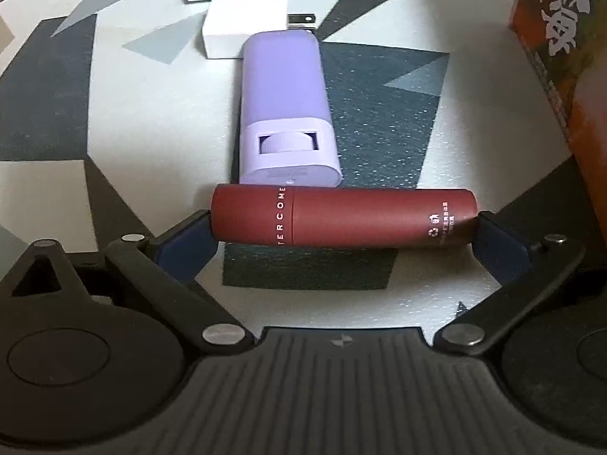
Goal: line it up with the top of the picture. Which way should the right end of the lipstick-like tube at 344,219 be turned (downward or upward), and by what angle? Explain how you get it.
Ends: right 477,219; left 210,211
Result: turn it 2° up
